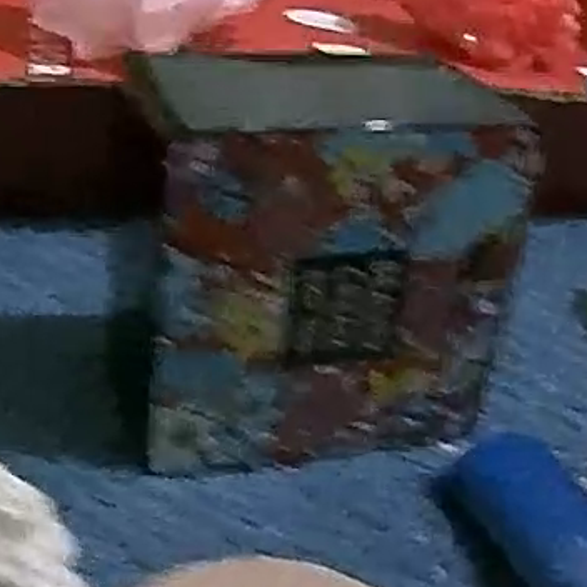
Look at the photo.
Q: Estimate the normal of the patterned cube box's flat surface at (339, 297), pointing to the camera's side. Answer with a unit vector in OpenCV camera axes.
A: x=0.31, y=0.50, z=-0.81
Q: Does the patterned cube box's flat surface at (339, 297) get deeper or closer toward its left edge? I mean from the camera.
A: closer
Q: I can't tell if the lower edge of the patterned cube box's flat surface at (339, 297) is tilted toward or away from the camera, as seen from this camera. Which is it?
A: away from the camera
